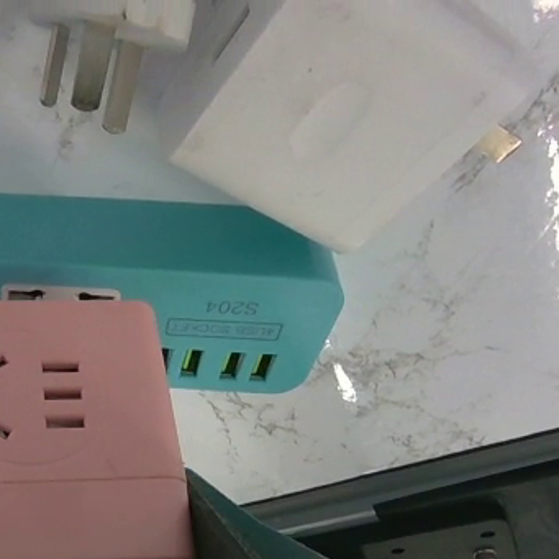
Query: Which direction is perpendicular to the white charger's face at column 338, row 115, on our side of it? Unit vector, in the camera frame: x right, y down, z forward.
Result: [0.17, 0.66, -0.73]
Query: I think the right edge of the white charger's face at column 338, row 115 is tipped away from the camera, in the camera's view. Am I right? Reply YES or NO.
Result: YES
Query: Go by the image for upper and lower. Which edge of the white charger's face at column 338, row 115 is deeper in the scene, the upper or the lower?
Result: lower
